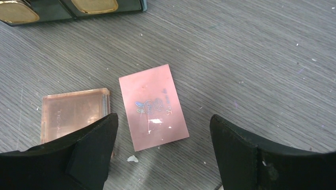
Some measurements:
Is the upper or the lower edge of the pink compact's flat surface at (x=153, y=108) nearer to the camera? lower
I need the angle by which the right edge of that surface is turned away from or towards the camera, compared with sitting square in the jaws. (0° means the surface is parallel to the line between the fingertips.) towards by 4 degrees
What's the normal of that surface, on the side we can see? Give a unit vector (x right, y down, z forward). [-0.05, -0.26, -0.96]
